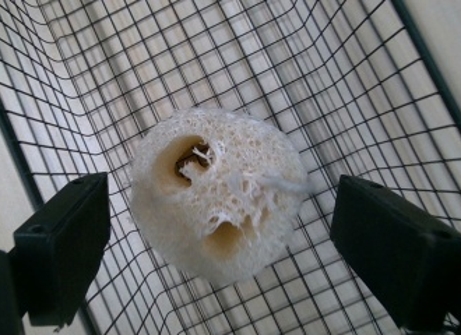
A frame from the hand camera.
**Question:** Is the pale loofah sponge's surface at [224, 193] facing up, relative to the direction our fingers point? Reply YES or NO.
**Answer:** YES

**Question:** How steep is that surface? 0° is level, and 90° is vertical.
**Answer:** 13 degrees

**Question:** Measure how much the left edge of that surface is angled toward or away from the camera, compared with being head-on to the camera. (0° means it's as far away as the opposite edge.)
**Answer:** 11 degrees away

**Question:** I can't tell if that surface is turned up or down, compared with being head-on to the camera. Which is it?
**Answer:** Down

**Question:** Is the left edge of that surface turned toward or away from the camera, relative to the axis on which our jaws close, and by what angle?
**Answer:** 18 degrees away

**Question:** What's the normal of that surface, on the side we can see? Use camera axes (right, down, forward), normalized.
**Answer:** x=-0.17, y=0.08, z=-0.98

